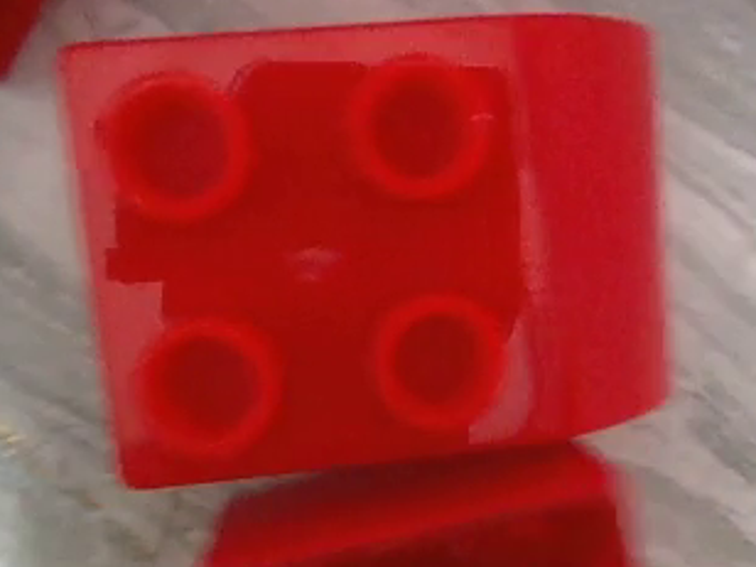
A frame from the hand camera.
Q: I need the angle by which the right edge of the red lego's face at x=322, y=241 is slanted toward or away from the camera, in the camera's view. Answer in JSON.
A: {"direction": "none", "degrees": 0}
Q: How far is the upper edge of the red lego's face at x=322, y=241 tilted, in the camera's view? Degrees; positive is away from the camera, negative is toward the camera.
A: -2
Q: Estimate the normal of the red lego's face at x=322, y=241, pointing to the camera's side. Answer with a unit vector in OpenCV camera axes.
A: [0.05, 0.08, -1.00]
